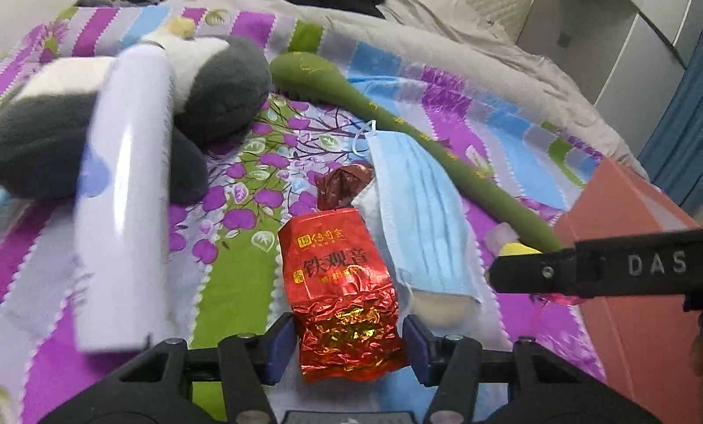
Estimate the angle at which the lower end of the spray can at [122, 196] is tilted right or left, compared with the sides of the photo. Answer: 6° left
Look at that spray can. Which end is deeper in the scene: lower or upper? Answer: upper
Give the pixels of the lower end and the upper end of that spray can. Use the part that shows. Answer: [124, 352] and [155, 44]
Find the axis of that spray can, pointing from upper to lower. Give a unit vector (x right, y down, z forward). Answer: x=0.20, y=0.91, z=-0.37
